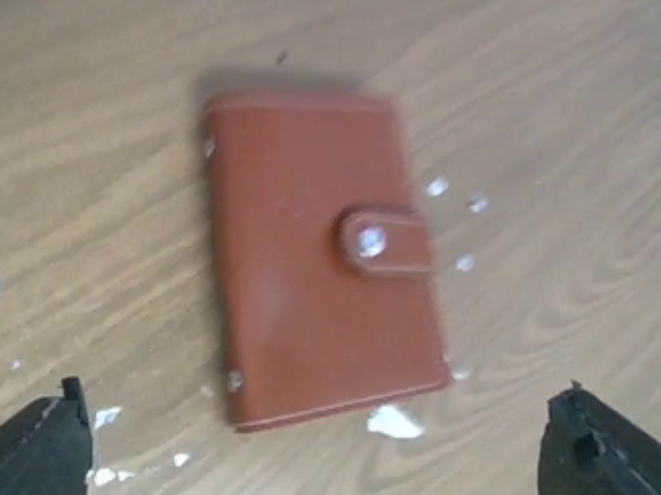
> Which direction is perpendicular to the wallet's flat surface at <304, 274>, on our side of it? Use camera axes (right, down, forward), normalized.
x=0.53, y=-0.15, z=-0.83
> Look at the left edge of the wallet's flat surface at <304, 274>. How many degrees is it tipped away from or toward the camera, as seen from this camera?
toward the camera by 31°
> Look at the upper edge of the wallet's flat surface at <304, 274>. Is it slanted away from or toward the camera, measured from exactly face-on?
away from the camera
